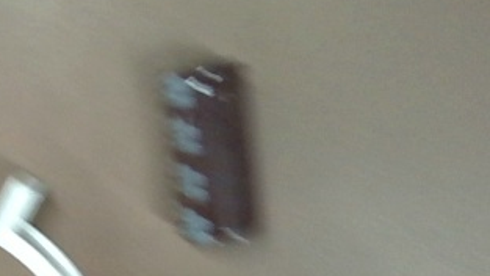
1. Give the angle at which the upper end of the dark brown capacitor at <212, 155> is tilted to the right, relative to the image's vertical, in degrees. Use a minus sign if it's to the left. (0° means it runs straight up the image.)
-3
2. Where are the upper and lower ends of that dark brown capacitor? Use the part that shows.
<206, 64> and <216, 244>
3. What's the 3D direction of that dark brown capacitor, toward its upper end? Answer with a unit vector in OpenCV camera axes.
x=-0.07, y=-1.00, z=0.01
